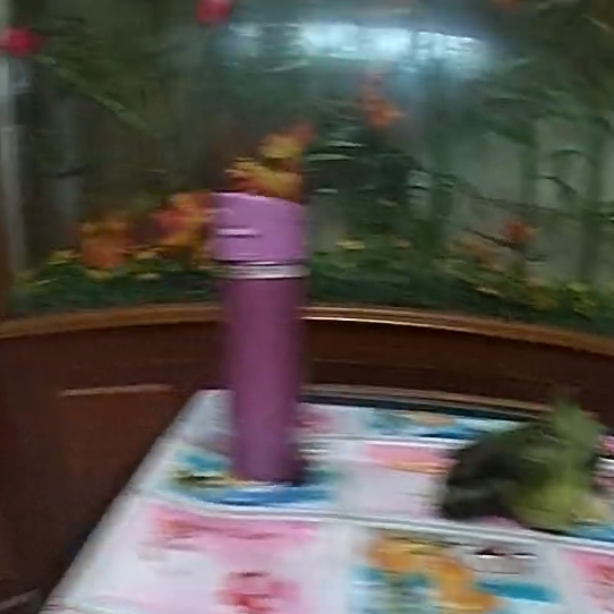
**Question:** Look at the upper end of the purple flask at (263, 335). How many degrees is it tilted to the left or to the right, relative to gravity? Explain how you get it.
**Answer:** Ends: upper (260, 192); lower (266, 481)
Axis, lower to upper (right, down, forward): x=0.01, y=-0.98, z=-0.18
Up: x=0.07, y=-0.99, z=-0.16
Result: To the left by 3°

